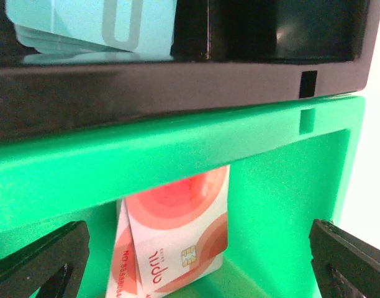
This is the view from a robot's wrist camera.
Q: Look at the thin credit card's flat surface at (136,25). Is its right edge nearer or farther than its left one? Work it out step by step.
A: Normal (right, down, forward): (0.53, 0.28, -0.80)
Result: Farther.
